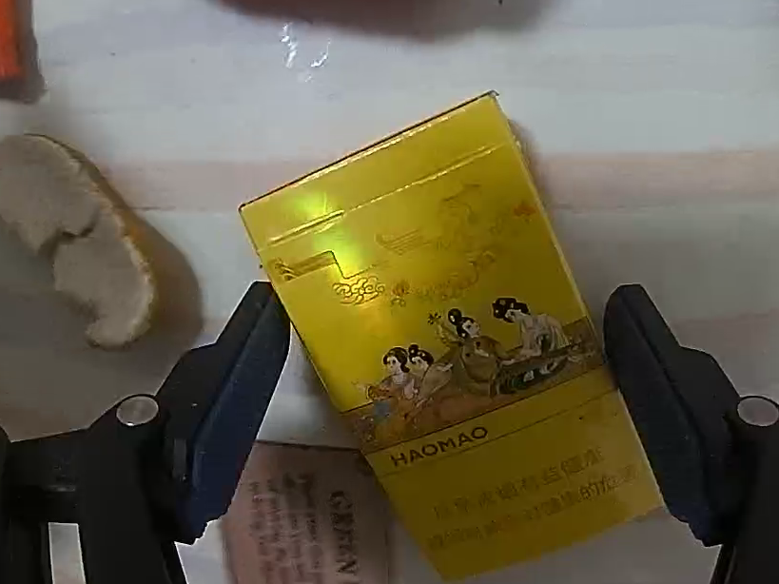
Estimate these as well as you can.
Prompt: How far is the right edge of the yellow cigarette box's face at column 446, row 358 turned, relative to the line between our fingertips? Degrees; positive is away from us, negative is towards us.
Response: -1

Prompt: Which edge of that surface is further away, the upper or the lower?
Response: lower

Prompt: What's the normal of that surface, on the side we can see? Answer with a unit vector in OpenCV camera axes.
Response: x=-0.11, y=0.24, z=-0.97

